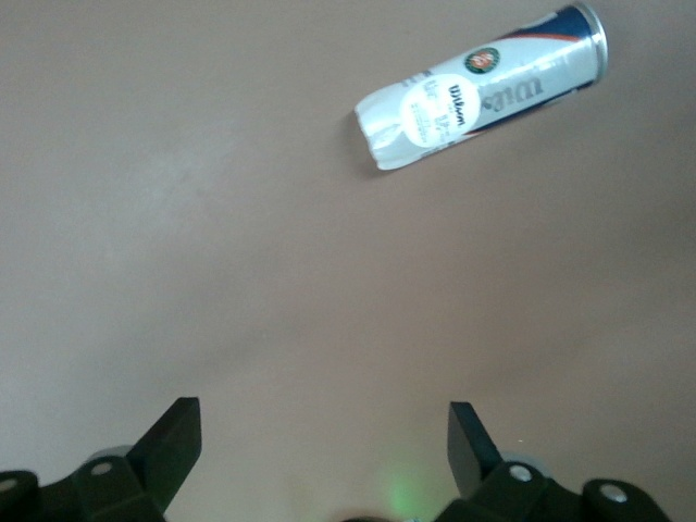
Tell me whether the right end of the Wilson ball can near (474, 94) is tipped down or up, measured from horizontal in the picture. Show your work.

Ends: right (605, 31); left (368, 145)
Result: Up.

